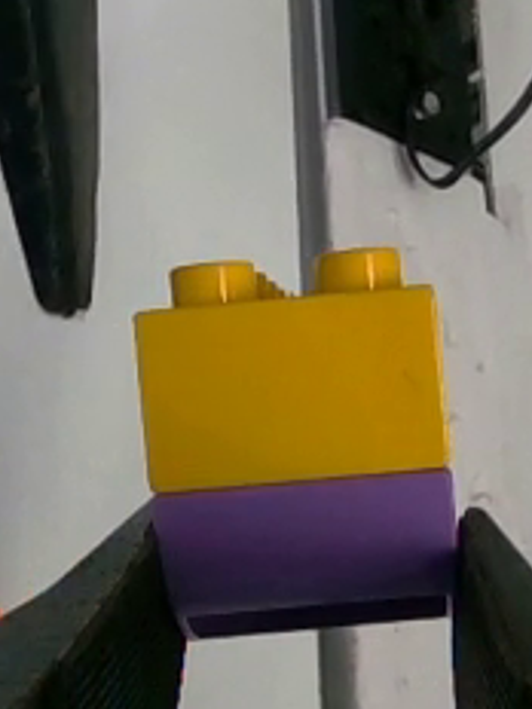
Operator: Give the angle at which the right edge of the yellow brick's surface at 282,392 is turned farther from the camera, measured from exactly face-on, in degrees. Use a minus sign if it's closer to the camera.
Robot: -3
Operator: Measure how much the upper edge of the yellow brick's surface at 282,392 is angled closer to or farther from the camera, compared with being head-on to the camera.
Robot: 3° closer
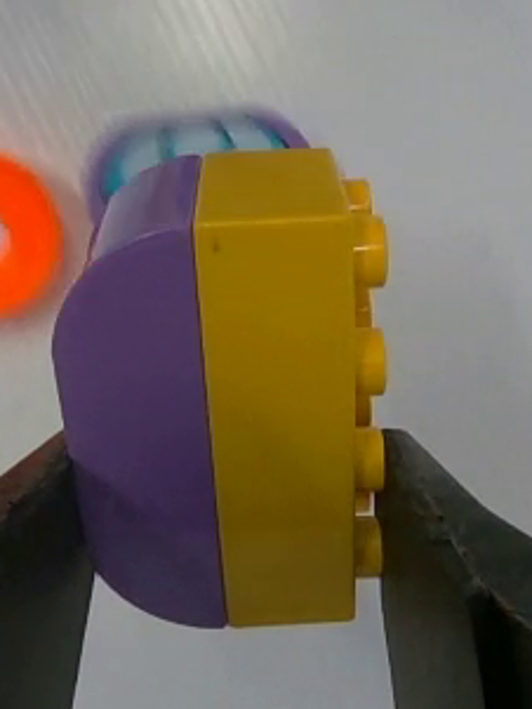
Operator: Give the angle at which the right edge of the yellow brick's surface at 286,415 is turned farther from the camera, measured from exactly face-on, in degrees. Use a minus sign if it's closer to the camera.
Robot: 2
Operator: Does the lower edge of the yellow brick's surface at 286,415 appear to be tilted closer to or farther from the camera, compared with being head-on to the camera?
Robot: farther
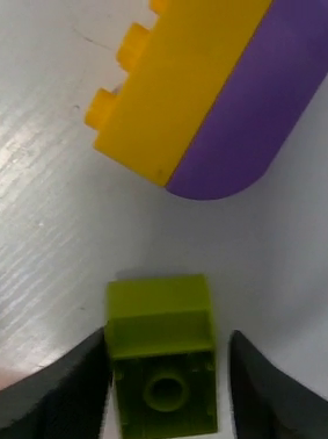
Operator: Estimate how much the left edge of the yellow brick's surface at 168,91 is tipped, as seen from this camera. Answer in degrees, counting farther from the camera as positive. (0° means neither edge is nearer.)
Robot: -1
